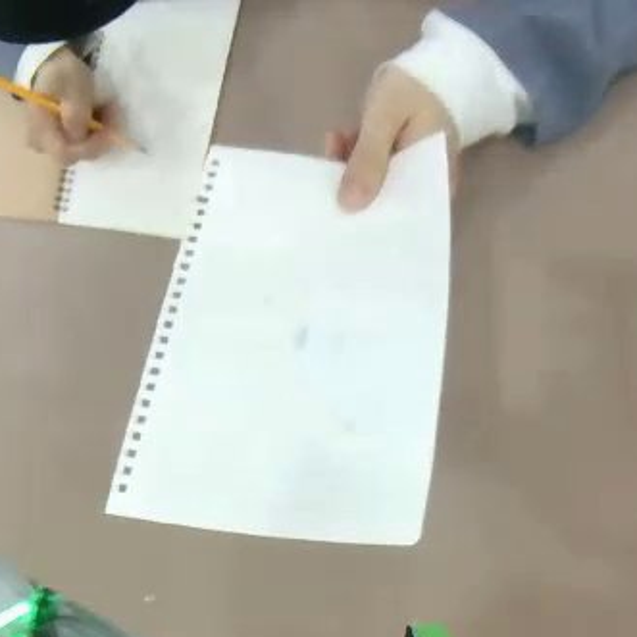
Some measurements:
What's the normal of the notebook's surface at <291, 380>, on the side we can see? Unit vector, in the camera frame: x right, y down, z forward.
x=-0.14, y=-0.57, z=-0.81
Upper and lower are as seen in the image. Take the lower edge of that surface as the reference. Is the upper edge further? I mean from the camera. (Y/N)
Y
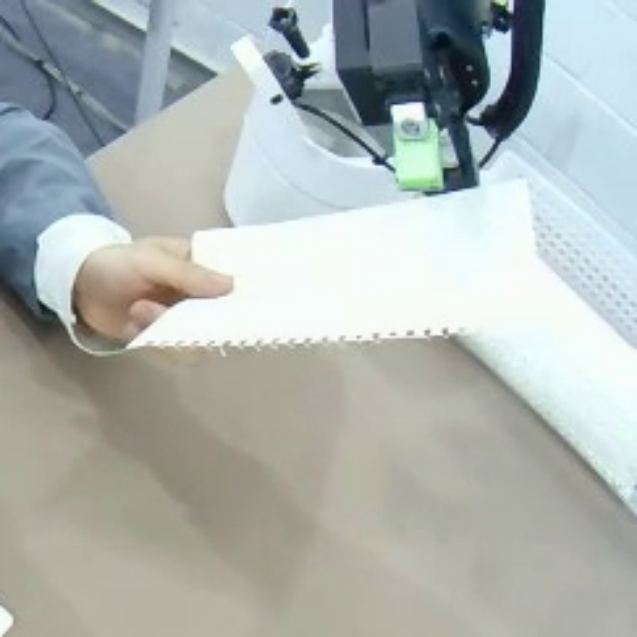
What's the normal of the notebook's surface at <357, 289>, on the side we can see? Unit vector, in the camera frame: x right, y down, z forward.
x=-0.35, y=-0.70, z=-0.63
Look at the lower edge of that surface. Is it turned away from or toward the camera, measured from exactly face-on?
toward
